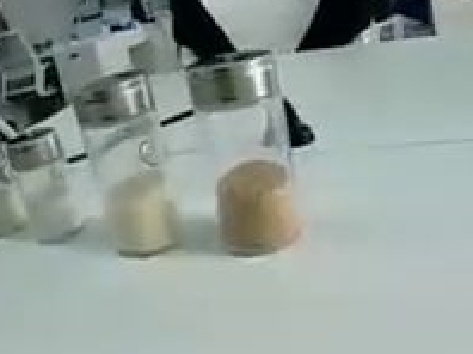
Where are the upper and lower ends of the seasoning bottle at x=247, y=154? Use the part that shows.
x=228, y=55 and x=265, y=253
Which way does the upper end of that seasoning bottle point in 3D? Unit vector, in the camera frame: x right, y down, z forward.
[-0.18, -0.92, -0.34]
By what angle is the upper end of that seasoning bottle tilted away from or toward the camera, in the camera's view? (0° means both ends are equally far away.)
Toward the camera by 18 degrees.
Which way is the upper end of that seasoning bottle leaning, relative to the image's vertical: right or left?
Left.
